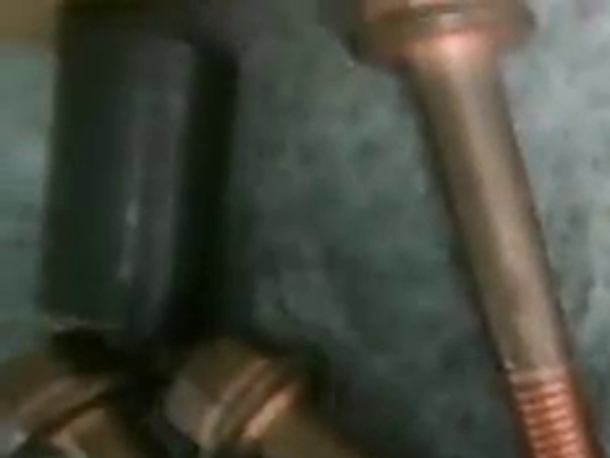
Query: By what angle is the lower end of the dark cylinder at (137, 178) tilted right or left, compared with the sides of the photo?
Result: Left by 7 deg.
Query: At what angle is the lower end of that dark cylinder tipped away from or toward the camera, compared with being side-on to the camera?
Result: Away from the camera by 5 deg.
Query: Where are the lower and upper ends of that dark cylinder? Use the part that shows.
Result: (118, 347) and (160, 1)
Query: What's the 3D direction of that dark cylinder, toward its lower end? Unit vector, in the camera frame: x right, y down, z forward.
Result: x=-0.20, y=0.98, z=0.09
